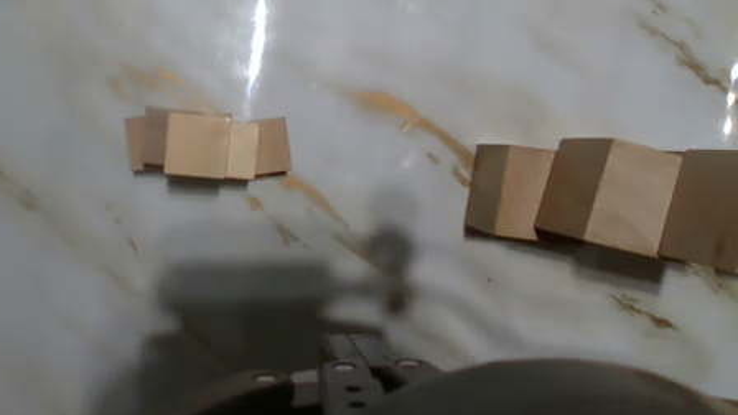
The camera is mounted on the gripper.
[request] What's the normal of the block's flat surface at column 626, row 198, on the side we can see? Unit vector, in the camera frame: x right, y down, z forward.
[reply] (0.18, 0.11, -0.98)
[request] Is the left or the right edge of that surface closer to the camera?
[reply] the left edge
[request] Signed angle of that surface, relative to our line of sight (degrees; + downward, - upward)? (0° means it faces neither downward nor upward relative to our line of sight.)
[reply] 6
